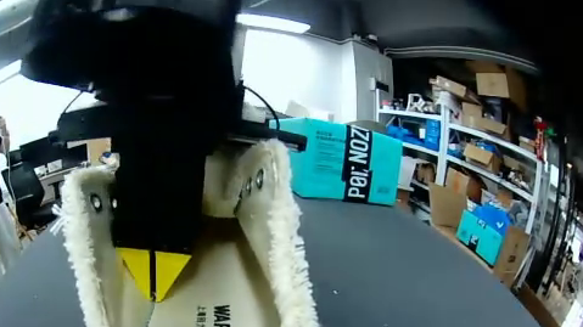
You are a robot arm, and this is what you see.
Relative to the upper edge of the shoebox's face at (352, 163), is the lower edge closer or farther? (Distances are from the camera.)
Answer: Farther
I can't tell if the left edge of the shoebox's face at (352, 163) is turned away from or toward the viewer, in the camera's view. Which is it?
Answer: Toward
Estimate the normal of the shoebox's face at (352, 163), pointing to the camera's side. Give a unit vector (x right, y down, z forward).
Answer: x=0.34, y=0.14, z=-0.93
